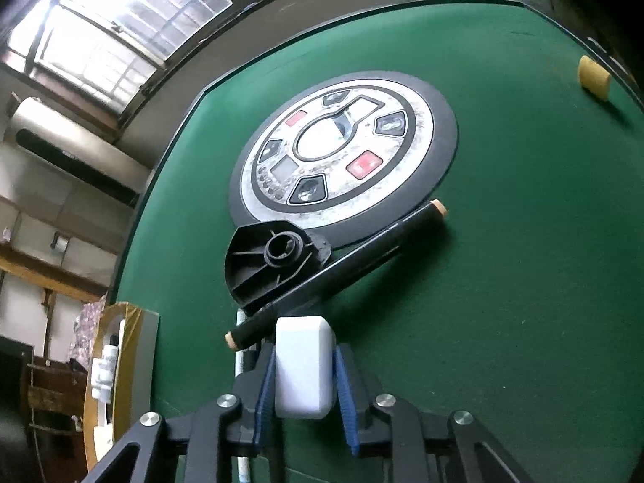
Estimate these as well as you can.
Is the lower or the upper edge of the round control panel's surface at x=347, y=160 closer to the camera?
Lower
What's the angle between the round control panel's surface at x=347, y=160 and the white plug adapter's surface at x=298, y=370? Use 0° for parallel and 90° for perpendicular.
21°
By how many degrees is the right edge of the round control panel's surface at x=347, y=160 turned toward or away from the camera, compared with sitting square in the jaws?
30° toward
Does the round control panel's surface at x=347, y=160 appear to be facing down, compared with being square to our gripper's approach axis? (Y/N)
N
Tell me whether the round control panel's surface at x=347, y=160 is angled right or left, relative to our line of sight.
Left
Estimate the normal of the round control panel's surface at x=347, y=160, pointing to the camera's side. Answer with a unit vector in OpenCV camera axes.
x=-0.45, y=-0.42, z=-0.78
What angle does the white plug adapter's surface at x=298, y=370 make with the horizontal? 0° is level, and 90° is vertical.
21°
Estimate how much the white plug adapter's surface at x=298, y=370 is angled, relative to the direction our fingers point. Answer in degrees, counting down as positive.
-36
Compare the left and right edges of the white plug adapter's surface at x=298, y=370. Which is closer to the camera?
Right
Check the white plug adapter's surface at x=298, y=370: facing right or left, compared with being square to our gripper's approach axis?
Left
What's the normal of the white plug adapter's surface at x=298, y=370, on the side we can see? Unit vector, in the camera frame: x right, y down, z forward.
x=-0.10, y=-0.50, z=-0.86
